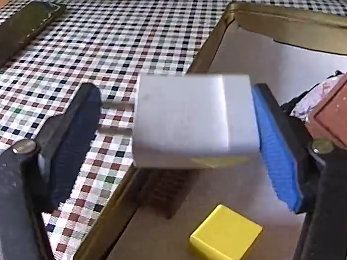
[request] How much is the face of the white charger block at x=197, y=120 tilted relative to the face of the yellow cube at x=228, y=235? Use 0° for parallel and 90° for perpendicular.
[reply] 25°
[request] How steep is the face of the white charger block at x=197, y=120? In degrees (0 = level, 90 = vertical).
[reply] 22°
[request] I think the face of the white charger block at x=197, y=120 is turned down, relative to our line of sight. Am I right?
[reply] no
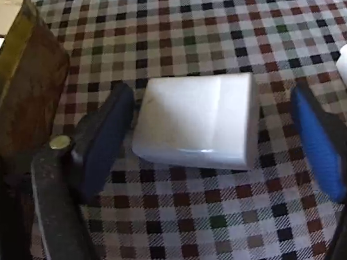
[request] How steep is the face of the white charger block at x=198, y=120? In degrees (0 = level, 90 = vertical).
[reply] 9°
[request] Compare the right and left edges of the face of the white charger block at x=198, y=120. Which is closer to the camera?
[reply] right
